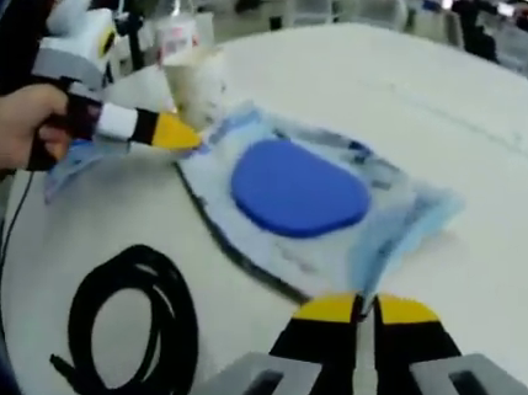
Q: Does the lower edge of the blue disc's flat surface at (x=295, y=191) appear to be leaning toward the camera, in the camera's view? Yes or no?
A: Yes.
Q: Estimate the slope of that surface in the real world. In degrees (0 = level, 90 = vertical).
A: 1°.
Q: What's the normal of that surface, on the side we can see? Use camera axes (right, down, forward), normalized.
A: x=-0.12, y=-0.71, z=-0.70
